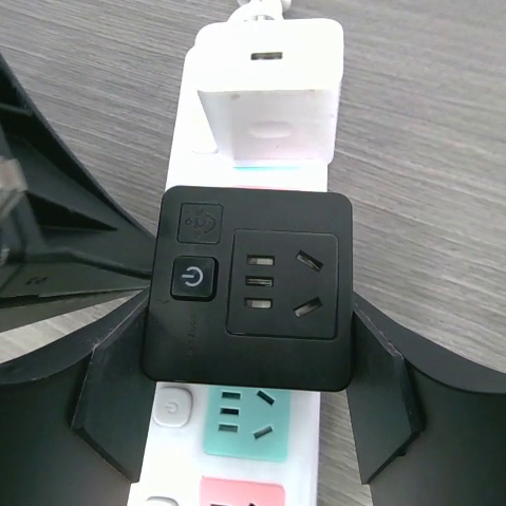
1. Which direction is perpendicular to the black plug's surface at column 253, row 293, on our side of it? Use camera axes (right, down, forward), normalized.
(-0.04, -0.26, -0.96)
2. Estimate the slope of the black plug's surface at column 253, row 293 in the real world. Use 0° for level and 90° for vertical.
5°
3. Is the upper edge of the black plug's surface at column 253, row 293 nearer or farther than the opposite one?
farther
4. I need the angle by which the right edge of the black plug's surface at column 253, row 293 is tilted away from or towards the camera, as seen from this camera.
towards by 2°
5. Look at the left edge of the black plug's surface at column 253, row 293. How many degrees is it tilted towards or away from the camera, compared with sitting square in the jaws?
away by 1°
